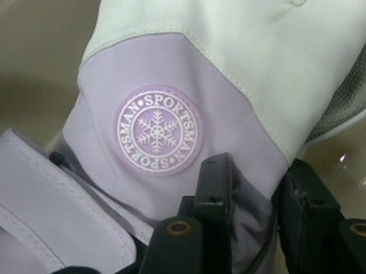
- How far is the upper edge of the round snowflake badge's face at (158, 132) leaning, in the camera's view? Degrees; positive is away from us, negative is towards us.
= 4
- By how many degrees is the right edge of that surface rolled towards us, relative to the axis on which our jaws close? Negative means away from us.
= 4
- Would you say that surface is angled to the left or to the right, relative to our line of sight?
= to the left
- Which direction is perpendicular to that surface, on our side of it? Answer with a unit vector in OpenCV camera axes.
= [-0.20, -0.05, -0.98]
